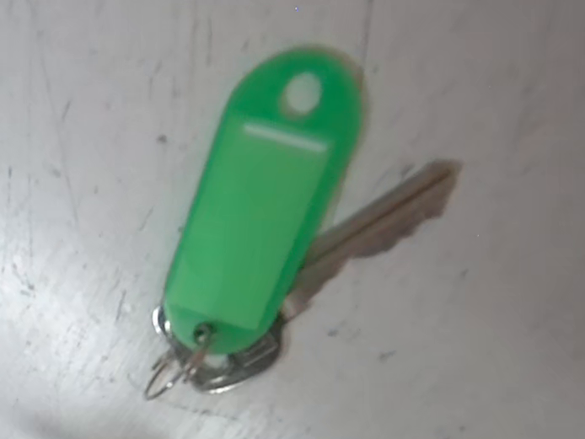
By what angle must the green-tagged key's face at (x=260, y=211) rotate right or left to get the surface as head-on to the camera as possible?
Turn it 4 deg left

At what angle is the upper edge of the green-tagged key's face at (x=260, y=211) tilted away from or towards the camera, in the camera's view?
5 deg towards the camera

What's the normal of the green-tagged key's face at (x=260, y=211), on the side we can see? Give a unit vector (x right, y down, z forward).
x=0.12, y=0.10, z=-0.99

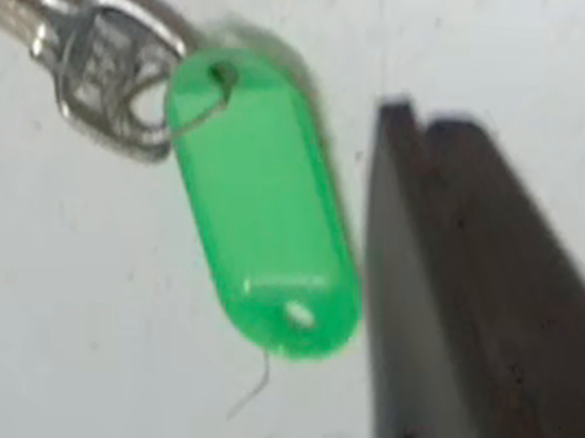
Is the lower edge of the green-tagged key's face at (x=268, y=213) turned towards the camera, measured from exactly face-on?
No

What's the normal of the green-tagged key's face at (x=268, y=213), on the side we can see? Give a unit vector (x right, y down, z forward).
x=-0.19, y=0.66, z=-0.73

